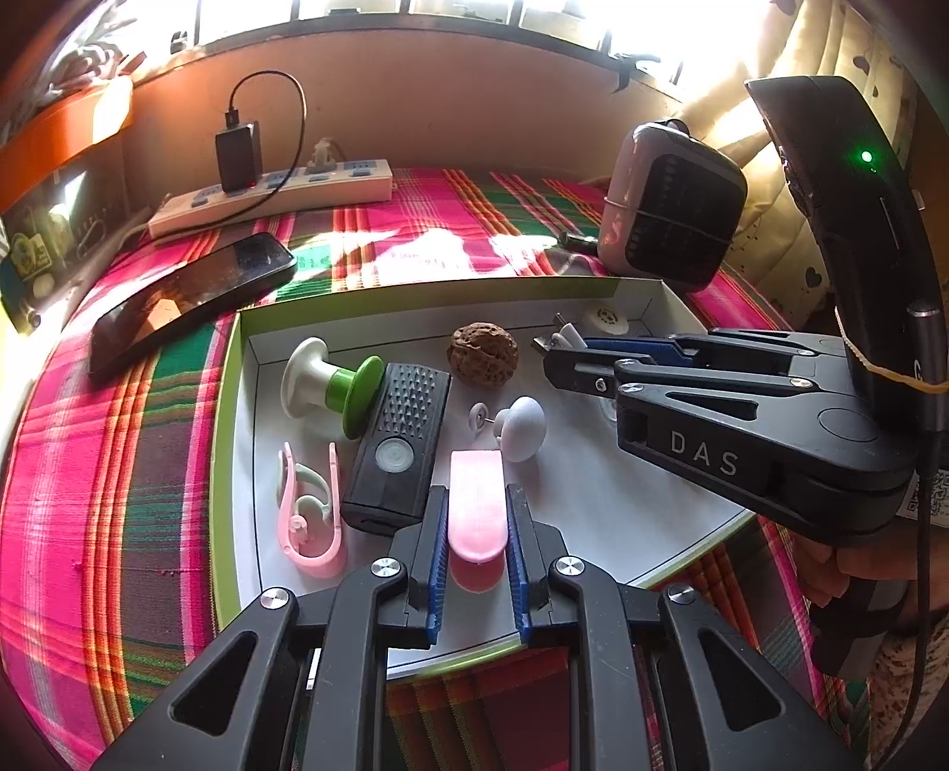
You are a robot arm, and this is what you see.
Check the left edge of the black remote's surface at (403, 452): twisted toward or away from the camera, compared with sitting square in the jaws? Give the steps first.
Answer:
Normal (right, down, forward): x=0.17, y=-0.65, z=-0.74
Line between the fingertips: x=1.00, y=0.01, z=0.01
Result: Toward.
